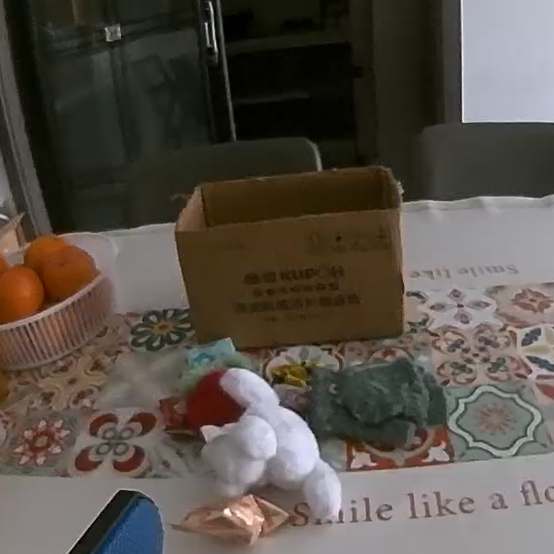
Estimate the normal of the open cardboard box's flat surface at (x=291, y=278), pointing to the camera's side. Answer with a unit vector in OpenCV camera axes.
[-0.07, 0.49, -0.87]

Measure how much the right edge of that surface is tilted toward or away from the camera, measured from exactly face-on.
3° toward

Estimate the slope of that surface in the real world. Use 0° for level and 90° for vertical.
90°

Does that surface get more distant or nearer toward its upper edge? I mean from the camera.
nearer

